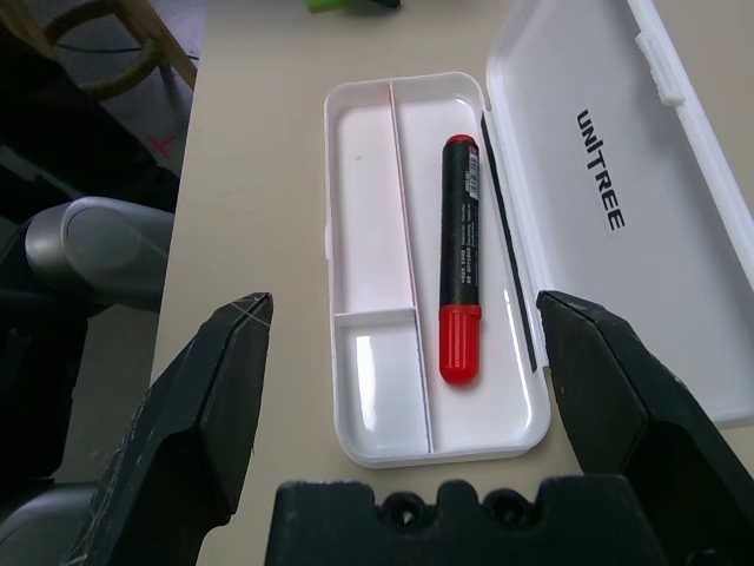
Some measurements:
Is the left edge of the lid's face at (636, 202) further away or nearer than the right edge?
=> Further away.
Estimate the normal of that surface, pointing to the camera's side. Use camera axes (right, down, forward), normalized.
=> x=-0.97, y=-0.06, z=-0.25
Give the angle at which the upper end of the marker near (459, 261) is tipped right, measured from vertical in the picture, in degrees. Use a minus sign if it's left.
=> 0
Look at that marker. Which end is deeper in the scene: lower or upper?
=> The upper end.
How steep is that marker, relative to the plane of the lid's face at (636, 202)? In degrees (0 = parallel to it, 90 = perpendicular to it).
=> 6°.
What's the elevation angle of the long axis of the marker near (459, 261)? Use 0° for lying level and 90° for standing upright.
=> 2°.
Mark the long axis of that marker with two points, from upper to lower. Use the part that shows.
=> (460, 134) and (458, 385)
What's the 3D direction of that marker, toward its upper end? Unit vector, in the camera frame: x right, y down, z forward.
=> x=0.07, y=-0.93, z=0.37
